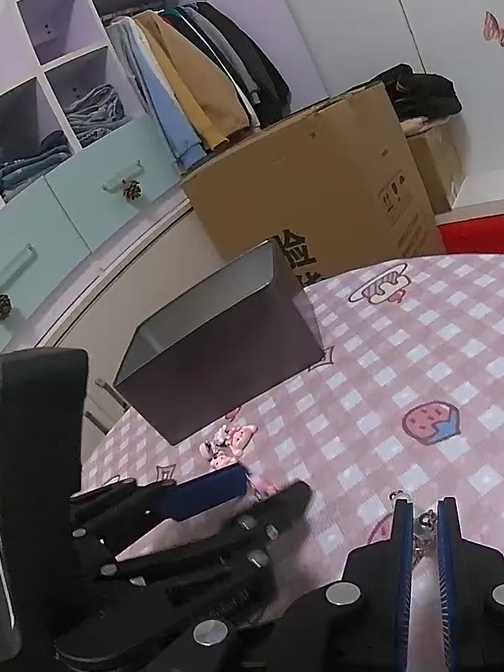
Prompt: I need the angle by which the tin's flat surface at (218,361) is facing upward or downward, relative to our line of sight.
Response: 32 degrees down.

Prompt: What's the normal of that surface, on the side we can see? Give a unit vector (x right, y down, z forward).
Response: [0.00, 0.48, -0.88]

